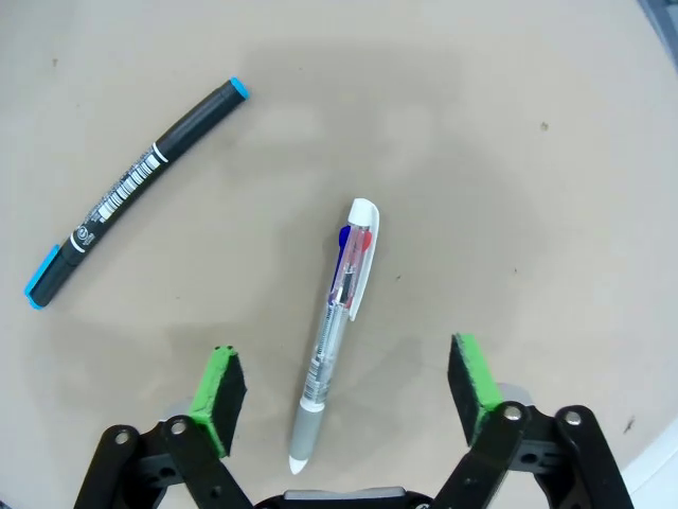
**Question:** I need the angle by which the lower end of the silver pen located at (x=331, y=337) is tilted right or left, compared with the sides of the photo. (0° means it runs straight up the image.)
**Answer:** Left by 16 deg.

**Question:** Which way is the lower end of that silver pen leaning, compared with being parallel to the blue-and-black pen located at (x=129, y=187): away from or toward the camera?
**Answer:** Away.

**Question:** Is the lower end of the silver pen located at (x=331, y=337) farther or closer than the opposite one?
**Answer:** Farther.

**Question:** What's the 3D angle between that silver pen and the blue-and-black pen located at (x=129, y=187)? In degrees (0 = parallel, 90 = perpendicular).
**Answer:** 40 deg.

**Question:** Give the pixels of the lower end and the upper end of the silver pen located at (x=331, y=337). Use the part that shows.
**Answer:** (x=291, y=473) and (x=369, y=200)

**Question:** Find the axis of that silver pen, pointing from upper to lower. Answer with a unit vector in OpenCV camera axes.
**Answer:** x=-0.24, y=0.92, z=0.31

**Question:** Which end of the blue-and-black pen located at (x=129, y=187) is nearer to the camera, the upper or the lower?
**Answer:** Upper.

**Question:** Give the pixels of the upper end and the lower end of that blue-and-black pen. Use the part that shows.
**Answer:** (x=242, y=85) and (x=31, y=304)

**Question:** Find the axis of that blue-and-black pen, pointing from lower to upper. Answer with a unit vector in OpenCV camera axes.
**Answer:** x=0.80, y=-0.59, z=-0.12

